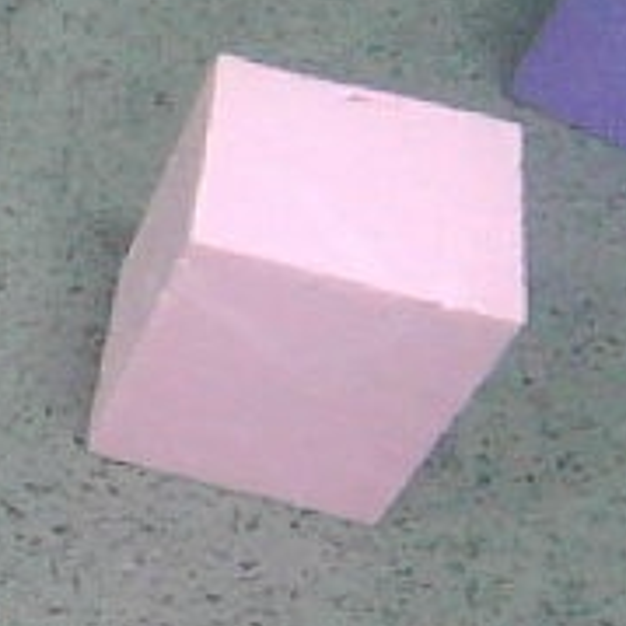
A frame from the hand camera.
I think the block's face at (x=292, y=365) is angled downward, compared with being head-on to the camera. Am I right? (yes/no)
yes
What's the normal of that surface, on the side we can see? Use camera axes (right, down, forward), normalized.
x=-0.05, y=0.65, z=-0.76
